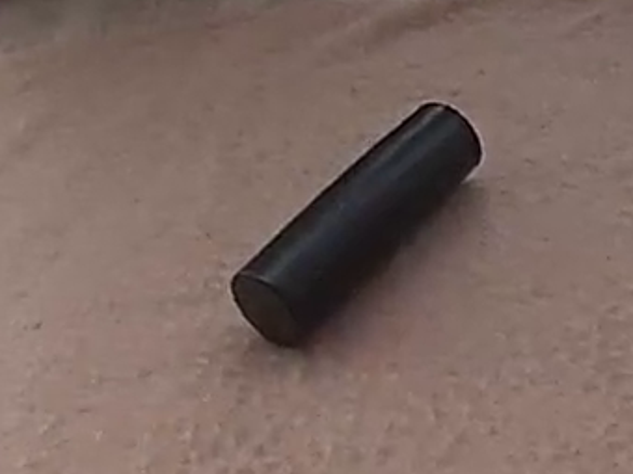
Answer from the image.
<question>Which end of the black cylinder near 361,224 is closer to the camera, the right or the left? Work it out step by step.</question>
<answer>Ends: right 471,122; left 255,331
Axis, left to right (right, down, forward): (0.65, -0.62, 0.44)
Result: left</answer>
